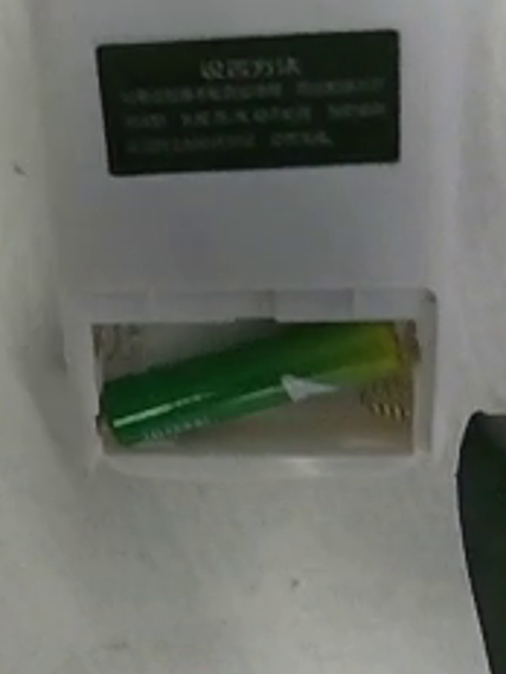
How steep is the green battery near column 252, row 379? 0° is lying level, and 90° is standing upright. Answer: 3°
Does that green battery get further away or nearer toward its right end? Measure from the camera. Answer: nearer
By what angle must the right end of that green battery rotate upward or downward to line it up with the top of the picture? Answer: turn it 15° down
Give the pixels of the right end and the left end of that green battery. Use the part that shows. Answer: column 403, row 339 and column 101, row 419
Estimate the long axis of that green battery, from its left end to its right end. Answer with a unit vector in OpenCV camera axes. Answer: x=0.94, y=-0.26, z=-0.21
